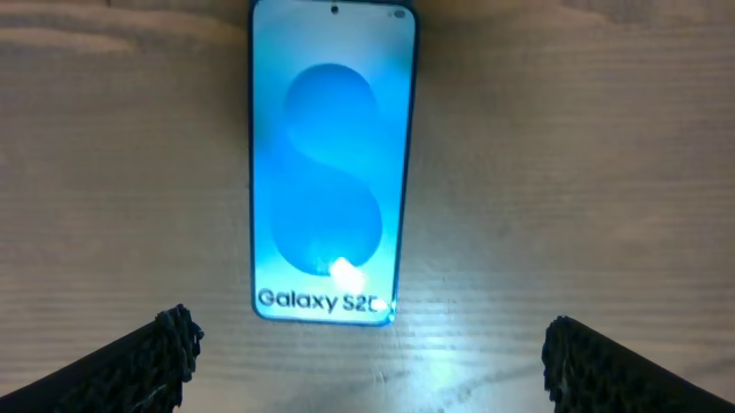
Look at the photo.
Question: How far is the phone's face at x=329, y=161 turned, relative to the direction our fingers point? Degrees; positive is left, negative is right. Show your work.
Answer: Normal (right, down, forward): x=0.01, y=0.24, z=-0.97
Fingers: x=0.01, y=-0.44, z=0.90
Result: -1

